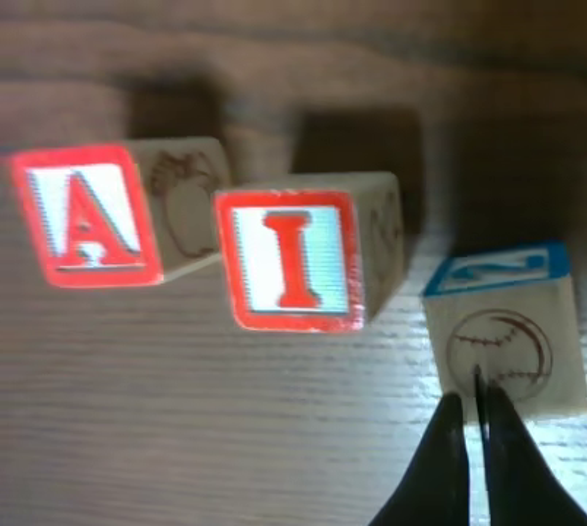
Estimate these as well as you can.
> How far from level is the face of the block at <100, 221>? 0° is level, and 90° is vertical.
1°
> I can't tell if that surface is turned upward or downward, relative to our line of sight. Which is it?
downward
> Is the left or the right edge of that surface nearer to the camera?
the right edge
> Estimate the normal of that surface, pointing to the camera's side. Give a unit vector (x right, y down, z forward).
(-0.46, 0.25, -0.85)
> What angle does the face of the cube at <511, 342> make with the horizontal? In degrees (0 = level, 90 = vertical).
6°
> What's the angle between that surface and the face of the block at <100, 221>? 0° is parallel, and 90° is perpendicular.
5°
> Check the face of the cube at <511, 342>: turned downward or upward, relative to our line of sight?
downward
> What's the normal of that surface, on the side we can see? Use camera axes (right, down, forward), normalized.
(-0.40, 0.20, -0.90)
